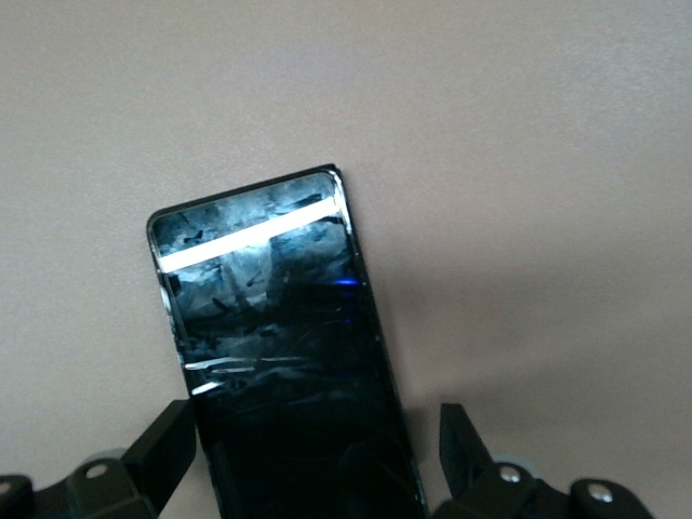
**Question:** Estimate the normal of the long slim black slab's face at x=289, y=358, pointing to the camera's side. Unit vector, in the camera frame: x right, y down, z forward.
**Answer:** x=0.00, y=0.01, z=-1.00

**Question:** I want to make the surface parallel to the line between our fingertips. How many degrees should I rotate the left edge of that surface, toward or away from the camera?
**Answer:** 0 degrees

